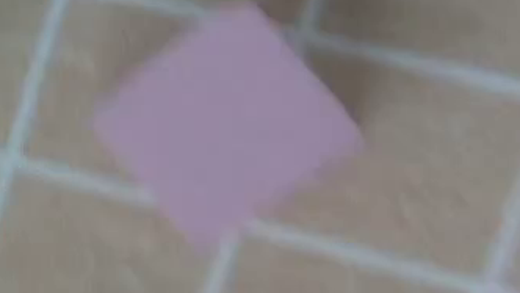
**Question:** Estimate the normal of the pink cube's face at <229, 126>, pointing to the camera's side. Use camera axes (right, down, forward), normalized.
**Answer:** [0.00, 0.00, -1.00]

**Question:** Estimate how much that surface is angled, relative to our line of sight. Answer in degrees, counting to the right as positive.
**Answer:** -1

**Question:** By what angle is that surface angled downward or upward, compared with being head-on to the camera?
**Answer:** upward by 1°

